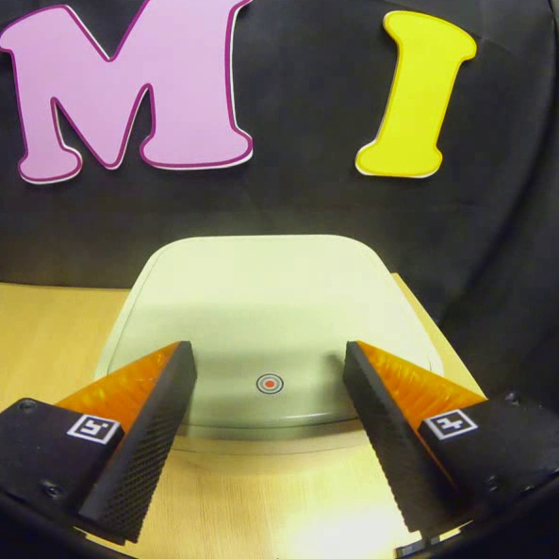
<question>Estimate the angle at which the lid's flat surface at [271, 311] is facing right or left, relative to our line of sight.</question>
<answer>right by 3°</answer>
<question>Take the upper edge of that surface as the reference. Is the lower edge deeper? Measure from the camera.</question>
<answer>no</answer>
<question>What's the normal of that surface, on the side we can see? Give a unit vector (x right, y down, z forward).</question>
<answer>(0.05, -0.74, -0.67)</answer>
